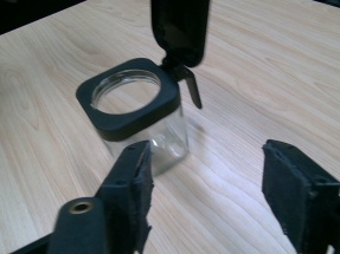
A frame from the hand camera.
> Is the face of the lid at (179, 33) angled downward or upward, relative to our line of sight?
Downward.
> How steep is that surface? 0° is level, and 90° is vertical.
83 deg.
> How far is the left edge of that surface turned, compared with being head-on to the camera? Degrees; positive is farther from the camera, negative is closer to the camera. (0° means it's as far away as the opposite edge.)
50
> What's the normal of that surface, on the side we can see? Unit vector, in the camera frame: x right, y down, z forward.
(-0.74, 0.49, -0.45)
